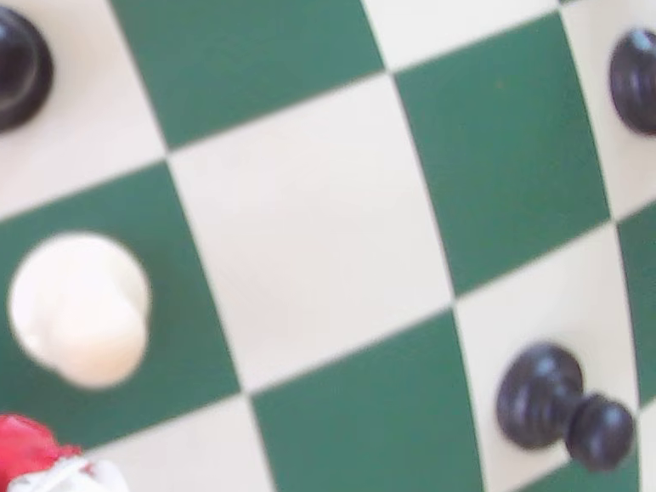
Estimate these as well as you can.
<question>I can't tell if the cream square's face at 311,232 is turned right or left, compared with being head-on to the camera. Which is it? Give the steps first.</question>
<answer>Normal (right, down, forward): (0.32, 0.14, -0.94)
Result: Right.</answer>
